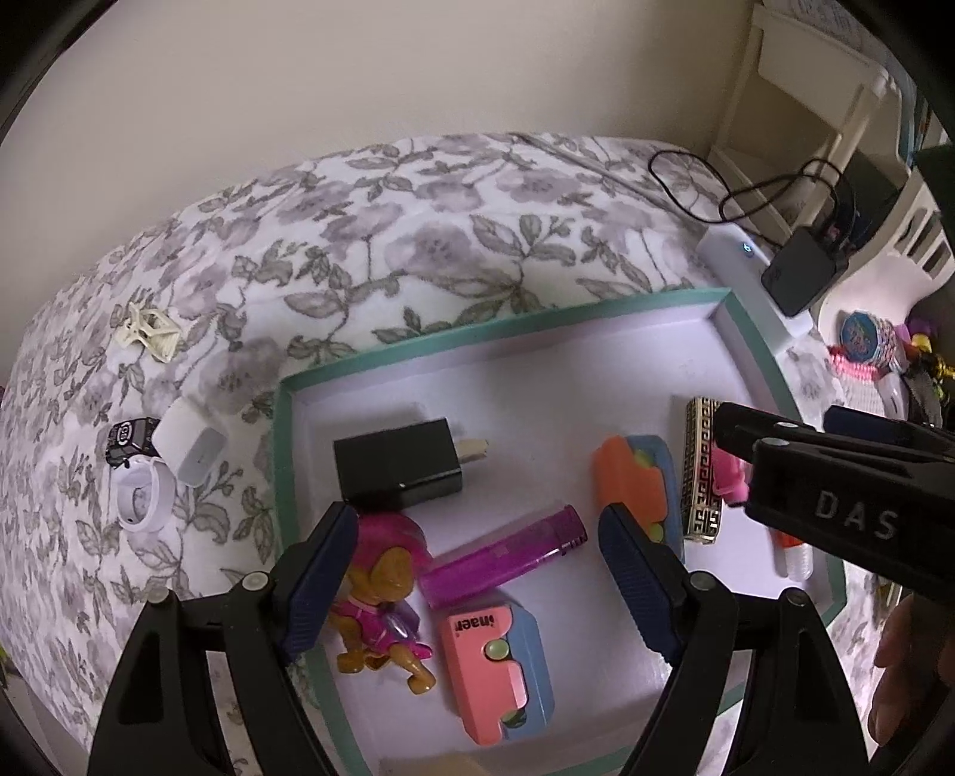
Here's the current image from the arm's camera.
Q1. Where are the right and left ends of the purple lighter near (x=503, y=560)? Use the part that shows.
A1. (x=581, y=520) and (x=423, y=595)

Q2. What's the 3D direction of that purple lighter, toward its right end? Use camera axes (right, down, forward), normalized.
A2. x=0.90, y=-0.39, z=0.17

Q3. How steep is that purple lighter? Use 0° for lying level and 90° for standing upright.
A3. 1°

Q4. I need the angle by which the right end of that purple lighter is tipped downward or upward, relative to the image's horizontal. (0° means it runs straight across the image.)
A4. upward by 25°

